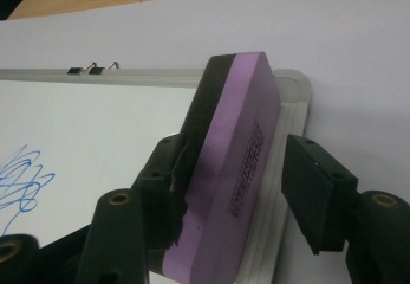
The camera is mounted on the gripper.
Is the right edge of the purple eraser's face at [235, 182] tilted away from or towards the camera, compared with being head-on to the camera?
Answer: away from the camera
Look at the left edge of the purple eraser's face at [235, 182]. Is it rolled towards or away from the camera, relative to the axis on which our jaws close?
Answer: towards the camera
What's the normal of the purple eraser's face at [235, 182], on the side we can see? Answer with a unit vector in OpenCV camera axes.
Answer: (0.84, 0.09, -0.54)
